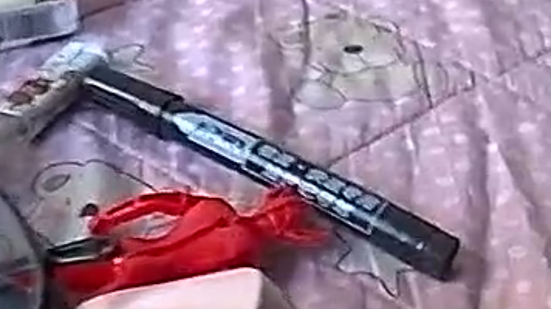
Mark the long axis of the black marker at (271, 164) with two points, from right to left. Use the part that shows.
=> (454, 264) and (82, 75)
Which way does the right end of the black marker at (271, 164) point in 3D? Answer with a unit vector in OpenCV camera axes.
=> (0.82, 0.41, -0.39)
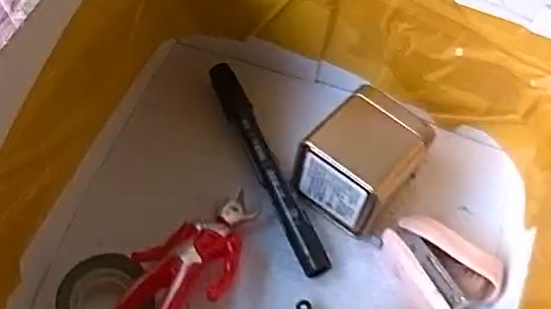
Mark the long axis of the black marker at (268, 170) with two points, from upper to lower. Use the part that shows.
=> (216, 64) and (321, 275)
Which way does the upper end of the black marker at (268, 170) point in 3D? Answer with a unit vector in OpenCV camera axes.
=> (-0.40, -0.78, 0.49)
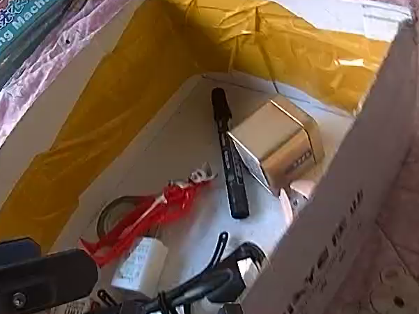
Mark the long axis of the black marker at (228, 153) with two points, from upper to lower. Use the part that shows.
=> (215, 88) and (241, 219)
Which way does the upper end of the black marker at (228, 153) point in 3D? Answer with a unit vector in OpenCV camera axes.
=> (-0.12, -0.76, 0.64)
